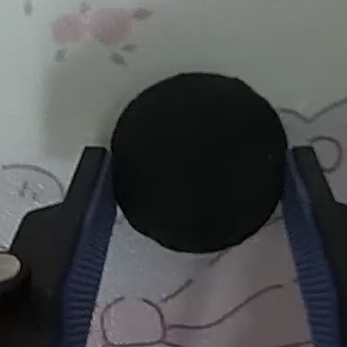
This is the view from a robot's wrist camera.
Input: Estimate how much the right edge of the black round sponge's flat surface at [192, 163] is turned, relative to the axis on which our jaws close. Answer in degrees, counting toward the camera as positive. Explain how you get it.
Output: Normal (right, down, forward): x=0.02, y=0.19, z=-0.98
Line between the fingertips: x=1.00, y=0.01, z=-0.03
Result: -3
